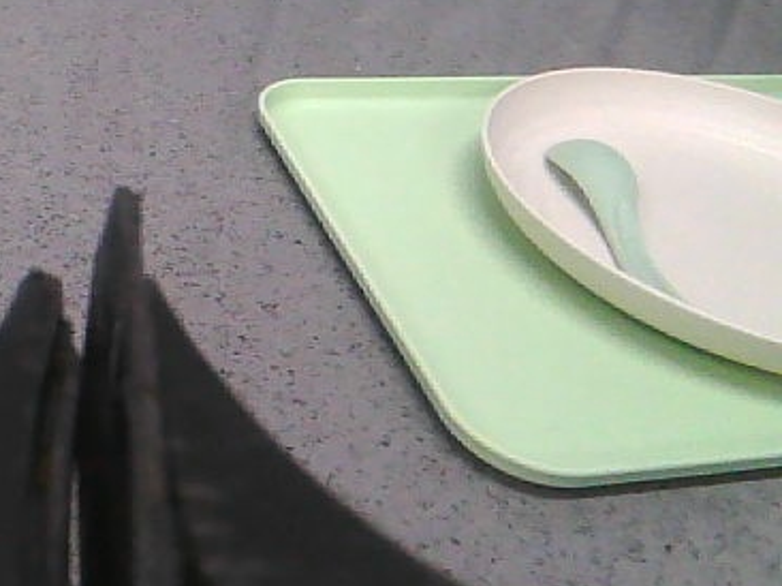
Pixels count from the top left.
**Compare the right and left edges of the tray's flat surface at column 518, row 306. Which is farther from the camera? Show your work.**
Normal (right, down, forward): (0.24, -0.77, -0.59)
Result: The right edge.

